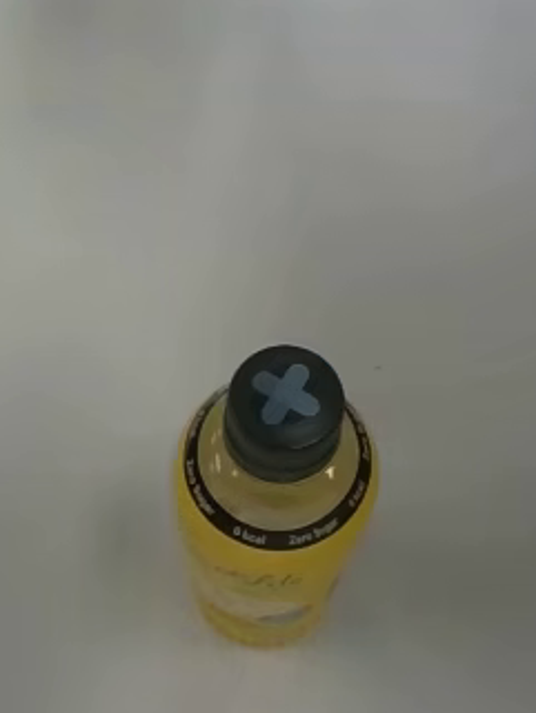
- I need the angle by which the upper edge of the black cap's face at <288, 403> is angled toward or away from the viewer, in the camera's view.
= 21° away from the viewer.
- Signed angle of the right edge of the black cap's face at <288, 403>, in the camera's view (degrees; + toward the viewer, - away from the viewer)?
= -3
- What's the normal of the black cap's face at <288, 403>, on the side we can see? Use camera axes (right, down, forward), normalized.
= [0.02, -0.41, -0.91]
